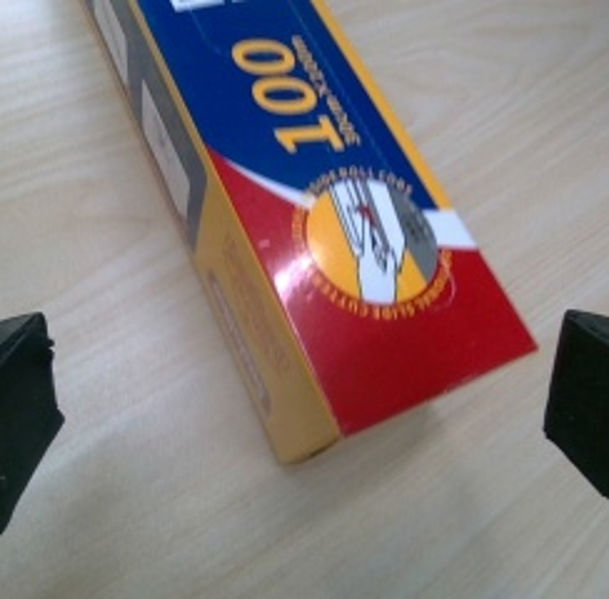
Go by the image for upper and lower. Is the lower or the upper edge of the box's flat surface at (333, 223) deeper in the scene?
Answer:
Upper
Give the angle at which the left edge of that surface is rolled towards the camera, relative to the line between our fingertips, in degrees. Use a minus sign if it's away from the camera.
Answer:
12
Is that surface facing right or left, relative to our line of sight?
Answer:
Right
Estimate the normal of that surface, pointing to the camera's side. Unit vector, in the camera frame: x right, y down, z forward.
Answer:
x=0.30, y=-0.40, z=-0.87
